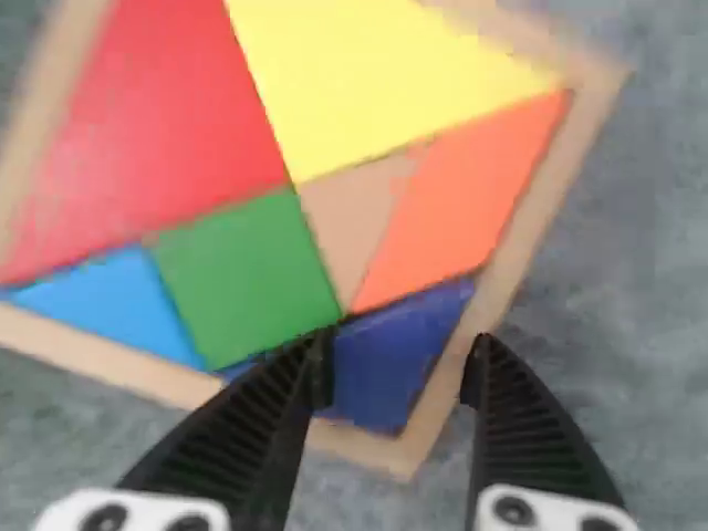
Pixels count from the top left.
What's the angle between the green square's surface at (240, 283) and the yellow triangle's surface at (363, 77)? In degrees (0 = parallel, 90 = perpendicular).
2°

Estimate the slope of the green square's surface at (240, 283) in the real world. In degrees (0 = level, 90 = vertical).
1°

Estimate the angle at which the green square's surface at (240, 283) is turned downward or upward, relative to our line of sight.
Down by 13°

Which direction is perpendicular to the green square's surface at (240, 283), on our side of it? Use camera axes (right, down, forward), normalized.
[0.10, 0.18, -0.98]

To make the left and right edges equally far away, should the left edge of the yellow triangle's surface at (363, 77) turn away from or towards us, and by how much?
Turn it away from us by 8°

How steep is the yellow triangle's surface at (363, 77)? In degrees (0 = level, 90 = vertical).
3°

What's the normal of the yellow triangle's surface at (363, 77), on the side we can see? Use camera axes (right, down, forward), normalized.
[0.12, 0.16, -0.98]

